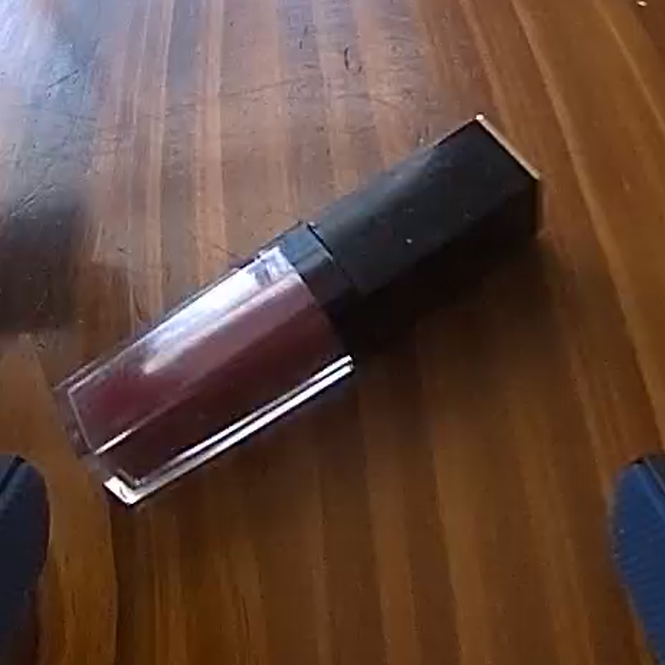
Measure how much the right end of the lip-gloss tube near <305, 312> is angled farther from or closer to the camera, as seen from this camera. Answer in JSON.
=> {"direction": "closer", "degrees": 1}
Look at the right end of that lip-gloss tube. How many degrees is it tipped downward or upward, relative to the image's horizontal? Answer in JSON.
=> {"direction": "up", "degrees": 34}
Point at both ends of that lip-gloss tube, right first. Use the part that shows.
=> <526, 161> and <83, 459>
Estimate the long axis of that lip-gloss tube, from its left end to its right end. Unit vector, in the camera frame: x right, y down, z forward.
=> x=0.83, y=-0.56, z=0.00
